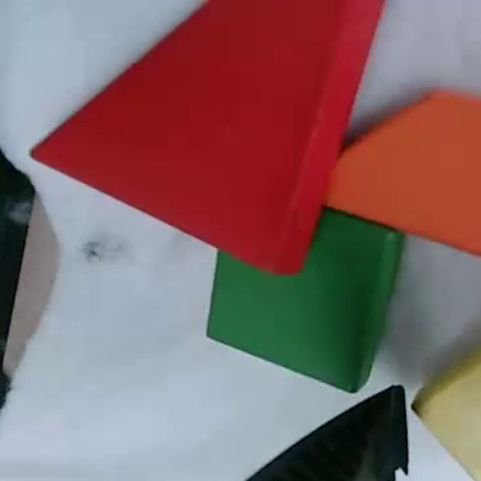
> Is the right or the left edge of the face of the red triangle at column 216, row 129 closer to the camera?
Right.
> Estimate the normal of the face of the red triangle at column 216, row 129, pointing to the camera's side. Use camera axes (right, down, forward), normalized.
[-0.58, 0.07, -0.81]
